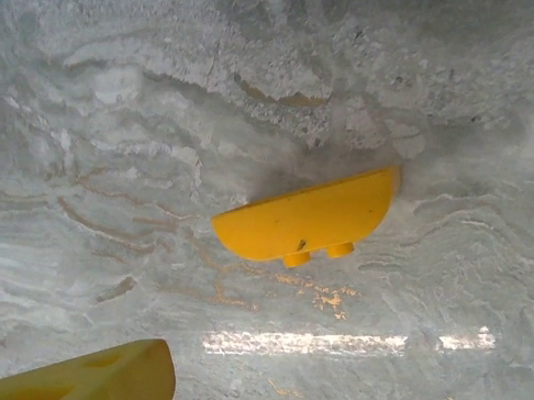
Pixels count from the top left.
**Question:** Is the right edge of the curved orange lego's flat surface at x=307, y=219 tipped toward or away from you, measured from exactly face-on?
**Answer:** toward

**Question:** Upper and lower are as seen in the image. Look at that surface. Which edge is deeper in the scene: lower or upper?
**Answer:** lower

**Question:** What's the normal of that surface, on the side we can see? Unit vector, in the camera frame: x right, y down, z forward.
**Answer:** [-0.38, 0.19, -0.91]

